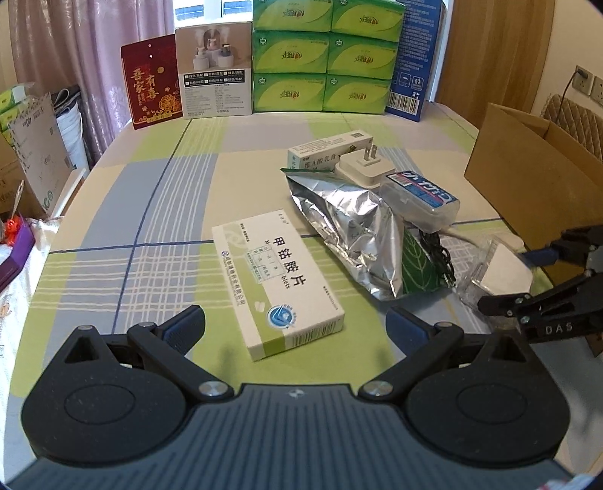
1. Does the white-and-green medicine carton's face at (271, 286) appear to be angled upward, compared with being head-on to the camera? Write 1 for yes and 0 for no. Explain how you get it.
Normal (right, down, forward): (0.05, -0.68, -0.73)
Result: 1
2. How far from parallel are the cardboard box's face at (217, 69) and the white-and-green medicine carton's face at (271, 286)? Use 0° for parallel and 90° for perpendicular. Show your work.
Normal (right, down, forward): (0.14, 0.73, -0.67)
Other normal: (0.05, -0.68, -0.73)
Result: 90°
